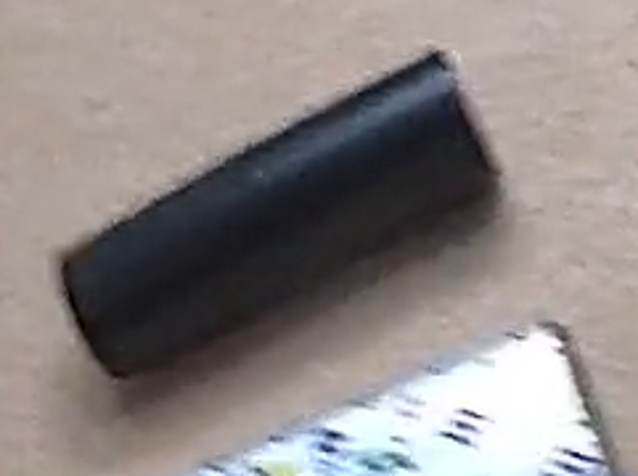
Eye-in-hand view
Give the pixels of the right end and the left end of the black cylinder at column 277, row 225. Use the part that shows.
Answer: column 477, row 113 and column 81, row 344
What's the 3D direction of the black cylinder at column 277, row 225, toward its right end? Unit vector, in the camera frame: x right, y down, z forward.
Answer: (0.87, -0.48, -0.15)
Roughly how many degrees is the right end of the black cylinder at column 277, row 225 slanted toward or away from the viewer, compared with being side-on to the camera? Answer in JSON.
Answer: {"direction": "toward", "degrees": 10}
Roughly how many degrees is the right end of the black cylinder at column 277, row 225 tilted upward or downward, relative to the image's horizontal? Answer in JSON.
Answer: {"direction": "up", "degrees": 30}
